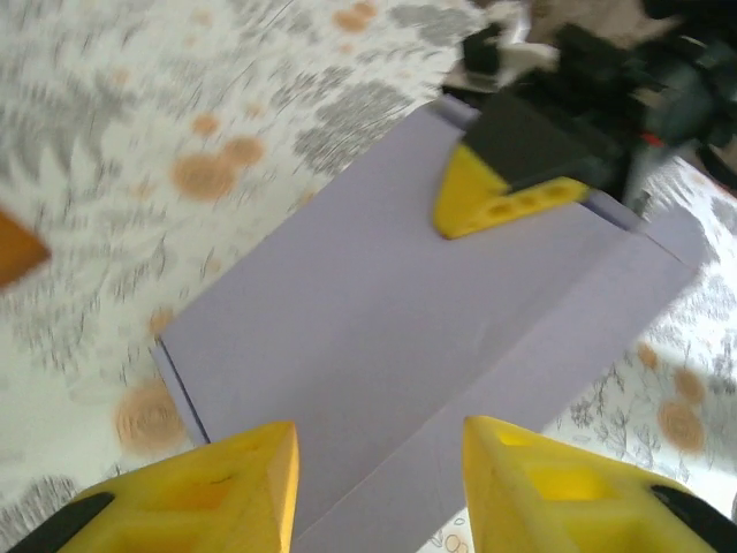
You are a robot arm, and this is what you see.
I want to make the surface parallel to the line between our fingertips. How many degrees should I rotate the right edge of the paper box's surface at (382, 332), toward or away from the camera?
Turn it 17° away from the camera.
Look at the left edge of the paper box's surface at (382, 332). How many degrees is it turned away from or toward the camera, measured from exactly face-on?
18° away.
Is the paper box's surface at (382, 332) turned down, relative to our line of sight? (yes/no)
No.
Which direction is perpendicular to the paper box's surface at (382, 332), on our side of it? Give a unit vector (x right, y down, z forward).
[-0.31, -0.51, -0.80]
